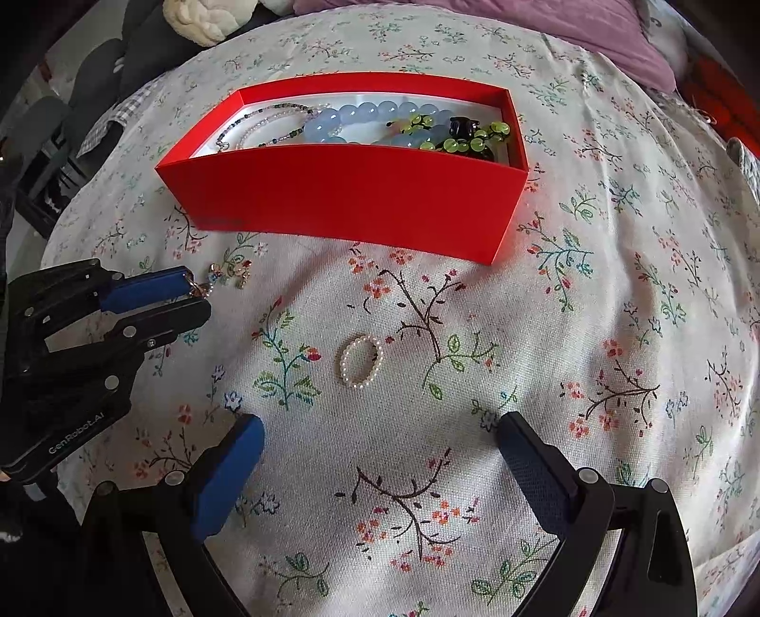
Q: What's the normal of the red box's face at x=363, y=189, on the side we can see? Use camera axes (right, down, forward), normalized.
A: x=-0.24, y=0.87, z=-0.42
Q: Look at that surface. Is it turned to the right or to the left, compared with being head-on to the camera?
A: Left.
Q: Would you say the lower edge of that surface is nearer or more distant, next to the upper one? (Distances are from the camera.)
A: More distant.
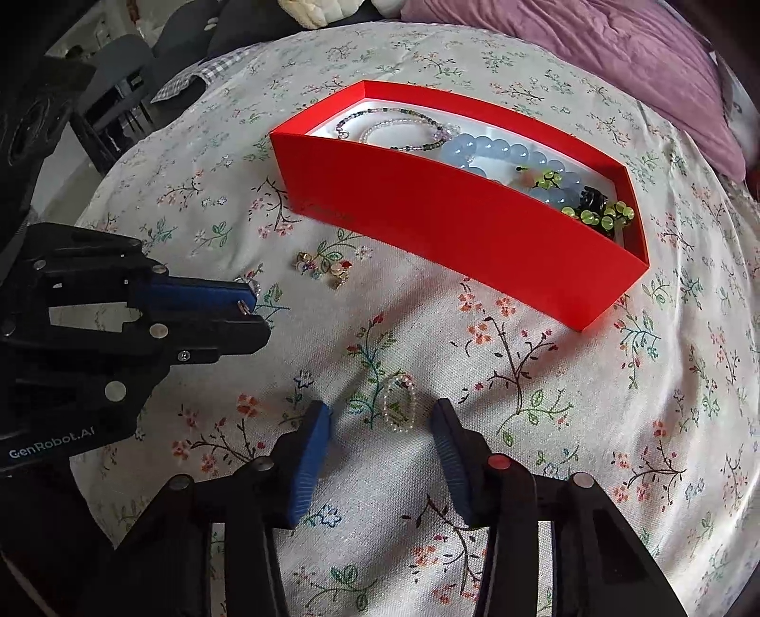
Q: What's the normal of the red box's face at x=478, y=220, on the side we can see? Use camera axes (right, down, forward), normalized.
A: x=-0.48, y=0.76, z=-0.43
